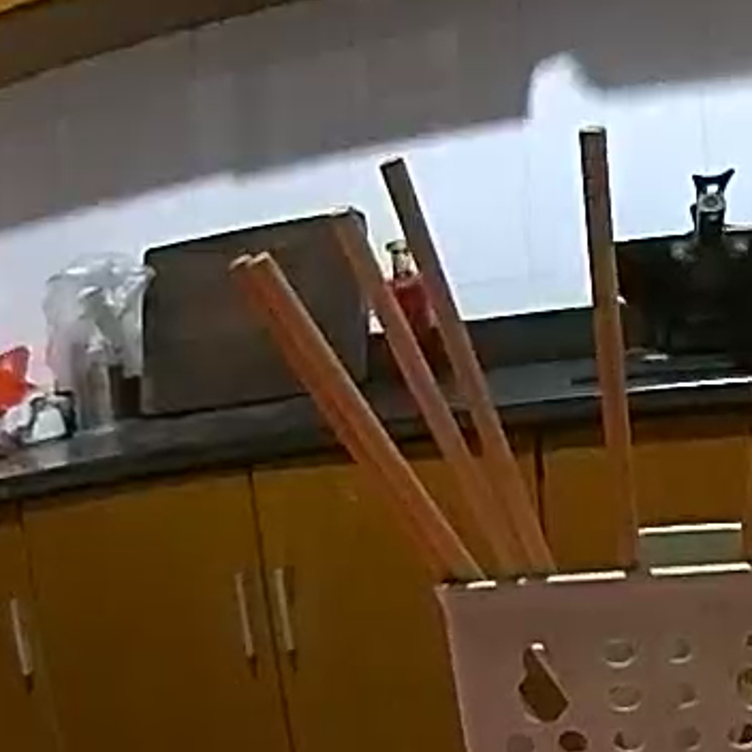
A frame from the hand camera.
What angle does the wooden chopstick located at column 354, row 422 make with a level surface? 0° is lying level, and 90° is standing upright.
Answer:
59°
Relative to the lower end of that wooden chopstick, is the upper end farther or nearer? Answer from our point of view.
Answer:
Nearer
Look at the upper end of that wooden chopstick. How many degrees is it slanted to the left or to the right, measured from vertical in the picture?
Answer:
To the left by 34°
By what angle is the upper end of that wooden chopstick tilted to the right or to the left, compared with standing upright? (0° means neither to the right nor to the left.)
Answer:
To the left by 28°
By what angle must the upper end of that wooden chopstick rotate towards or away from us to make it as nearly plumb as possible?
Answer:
Turn it away from us by 15°
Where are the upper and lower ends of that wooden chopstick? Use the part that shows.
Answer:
column 244, row 255 and column 470, row 587
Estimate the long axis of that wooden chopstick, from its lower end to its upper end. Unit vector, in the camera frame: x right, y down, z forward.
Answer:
(-0.54, -0.80, -0.25)
